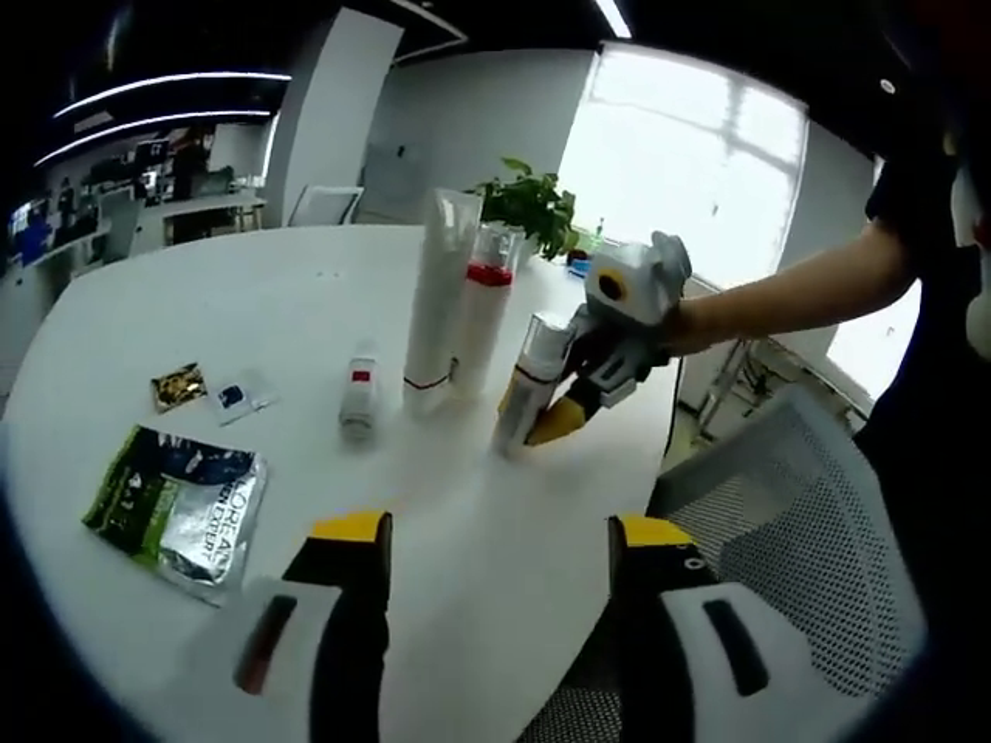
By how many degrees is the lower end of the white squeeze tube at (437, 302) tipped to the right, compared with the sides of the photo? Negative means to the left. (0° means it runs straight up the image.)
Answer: -9
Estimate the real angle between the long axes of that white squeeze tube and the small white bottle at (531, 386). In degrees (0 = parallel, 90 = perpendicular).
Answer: 4°
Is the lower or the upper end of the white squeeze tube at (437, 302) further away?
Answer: the lower end
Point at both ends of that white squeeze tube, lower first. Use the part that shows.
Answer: (422, 415) and (459, 191)
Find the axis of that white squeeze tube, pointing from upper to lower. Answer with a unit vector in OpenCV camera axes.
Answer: (-0.21, 0.85, 0.48)
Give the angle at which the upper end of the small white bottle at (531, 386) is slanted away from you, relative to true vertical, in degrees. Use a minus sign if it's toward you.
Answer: 0
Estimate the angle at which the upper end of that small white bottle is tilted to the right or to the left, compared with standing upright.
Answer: to the right by 1°
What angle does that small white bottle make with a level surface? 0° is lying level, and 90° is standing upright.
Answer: 89°
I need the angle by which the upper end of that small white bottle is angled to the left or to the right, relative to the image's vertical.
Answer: to the right by 22°
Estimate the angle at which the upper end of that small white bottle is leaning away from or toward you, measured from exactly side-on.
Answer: toward me by 31°
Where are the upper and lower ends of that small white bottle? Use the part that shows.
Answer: (557, 317) and (503, 453)
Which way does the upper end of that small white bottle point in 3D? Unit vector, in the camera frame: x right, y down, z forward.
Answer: (0.27, -0.83, -0.49)
